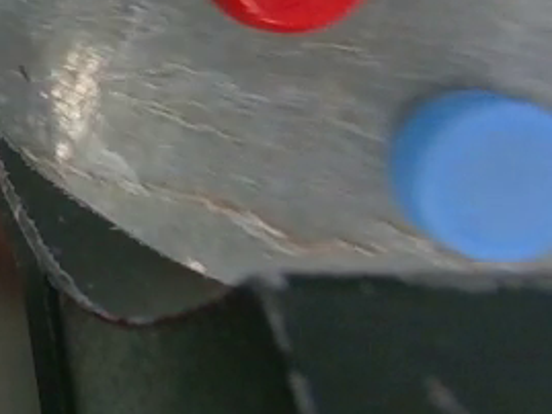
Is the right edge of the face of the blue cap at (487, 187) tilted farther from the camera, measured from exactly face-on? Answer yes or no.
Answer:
Yes
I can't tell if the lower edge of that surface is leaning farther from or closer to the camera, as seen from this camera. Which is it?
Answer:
Farther from the camera
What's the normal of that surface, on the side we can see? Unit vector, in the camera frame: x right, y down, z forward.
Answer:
(0.22, 0.27, -0.94)
